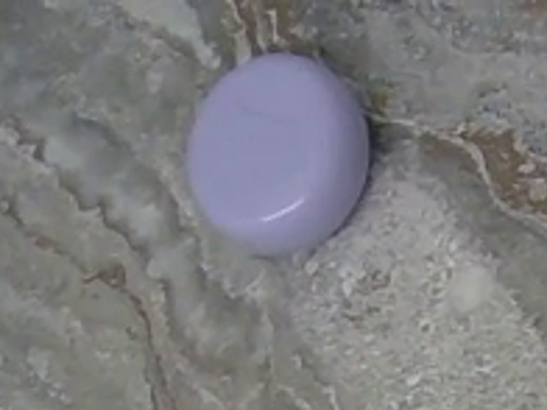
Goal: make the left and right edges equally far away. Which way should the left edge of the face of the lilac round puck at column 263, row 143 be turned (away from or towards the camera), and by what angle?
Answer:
Turn it 37 deg towards the camera.
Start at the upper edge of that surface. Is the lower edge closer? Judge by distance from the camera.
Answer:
Yes.
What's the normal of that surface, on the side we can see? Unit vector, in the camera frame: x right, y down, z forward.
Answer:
[-0.55, -0.38, -0.74]
